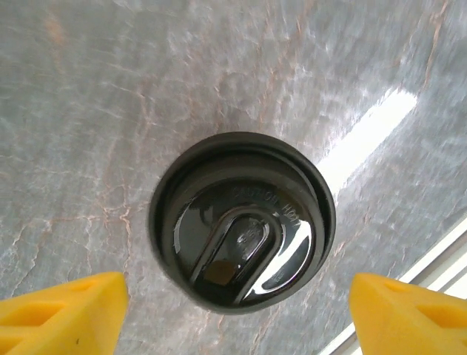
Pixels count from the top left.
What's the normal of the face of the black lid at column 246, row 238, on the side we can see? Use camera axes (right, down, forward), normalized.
x=0.04, y=0.30, z=-0.95

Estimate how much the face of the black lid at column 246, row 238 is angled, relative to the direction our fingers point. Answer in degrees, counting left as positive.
-3

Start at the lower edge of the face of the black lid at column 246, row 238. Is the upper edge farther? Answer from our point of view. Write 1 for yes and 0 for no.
0

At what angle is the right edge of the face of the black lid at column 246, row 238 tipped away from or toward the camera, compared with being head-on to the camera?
Away by 5 degrees

